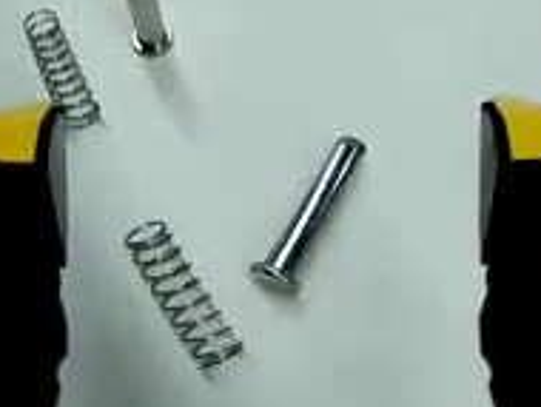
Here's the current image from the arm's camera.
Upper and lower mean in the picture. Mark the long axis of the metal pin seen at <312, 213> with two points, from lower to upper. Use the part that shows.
<267, 286> and <354, 138>
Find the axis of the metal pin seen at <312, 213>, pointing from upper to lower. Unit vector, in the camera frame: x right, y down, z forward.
x=-0.48, y=0.81, z=-0.34
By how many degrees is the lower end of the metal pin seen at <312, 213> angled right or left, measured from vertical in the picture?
30 degrees left
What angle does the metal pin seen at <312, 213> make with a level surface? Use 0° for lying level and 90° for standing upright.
3 degrees
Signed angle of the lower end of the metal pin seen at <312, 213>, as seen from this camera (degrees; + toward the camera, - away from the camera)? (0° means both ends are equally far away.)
22
